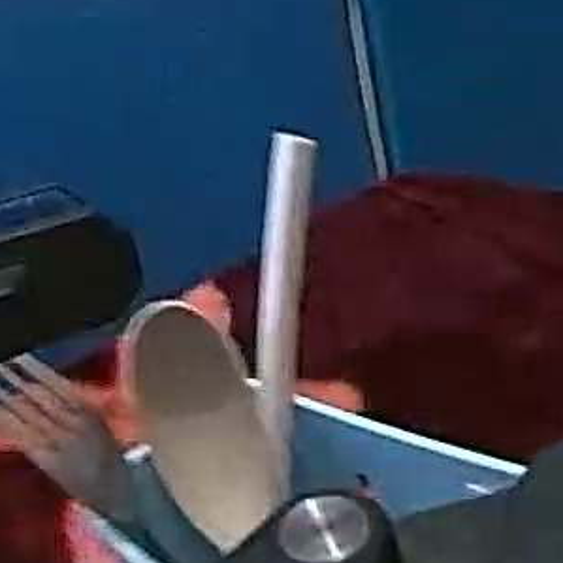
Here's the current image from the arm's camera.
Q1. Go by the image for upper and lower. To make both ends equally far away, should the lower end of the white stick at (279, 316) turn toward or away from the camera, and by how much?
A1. turn it toward the camera by 2 degrees

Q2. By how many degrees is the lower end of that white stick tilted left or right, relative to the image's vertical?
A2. left by 3 degrees

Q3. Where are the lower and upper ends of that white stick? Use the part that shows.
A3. (276, 496) and (293, 135)

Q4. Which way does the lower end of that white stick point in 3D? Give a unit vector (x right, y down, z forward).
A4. (-0.10, 1.00, 0.01)

